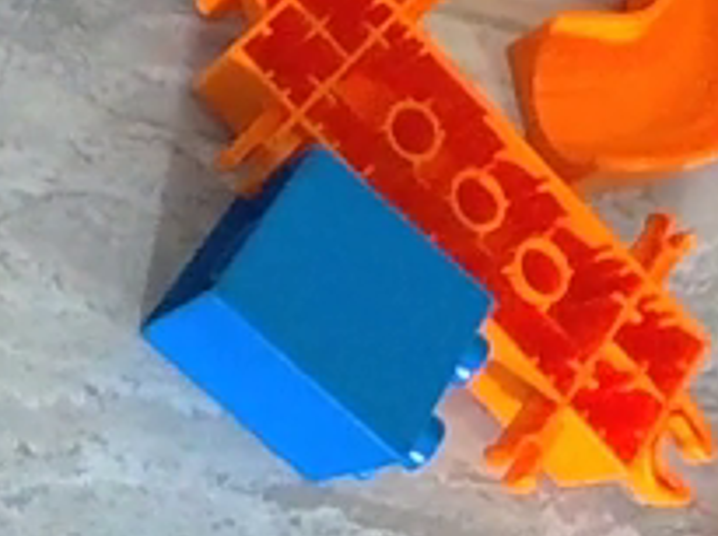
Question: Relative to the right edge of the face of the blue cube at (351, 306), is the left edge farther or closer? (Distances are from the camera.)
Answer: closer

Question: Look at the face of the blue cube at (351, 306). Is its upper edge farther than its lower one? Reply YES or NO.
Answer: YES

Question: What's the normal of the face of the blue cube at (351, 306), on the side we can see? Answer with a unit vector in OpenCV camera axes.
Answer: (0.46, -0.22, -0.86)

